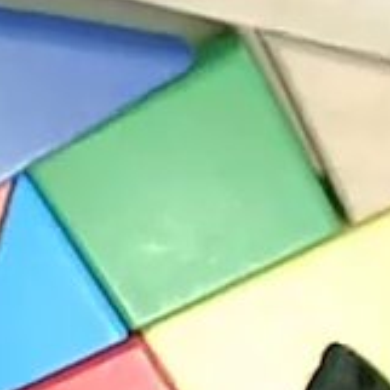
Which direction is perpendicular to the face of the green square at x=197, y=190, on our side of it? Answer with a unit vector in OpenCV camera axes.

x=0.21, y=0.44, z=-0.87

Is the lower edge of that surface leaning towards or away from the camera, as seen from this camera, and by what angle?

27° away

